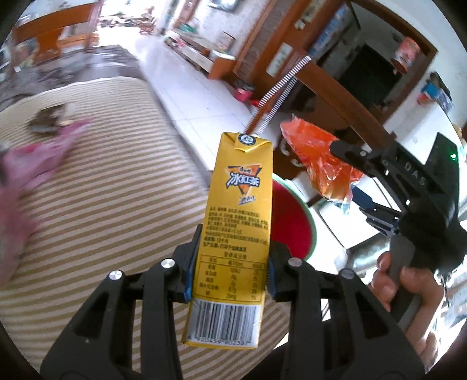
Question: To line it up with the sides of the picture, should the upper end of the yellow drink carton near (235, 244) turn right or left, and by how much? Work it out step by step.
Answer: Ends: upper (248, 133); lower (219, 351)
Result: turn it 7 degrees left

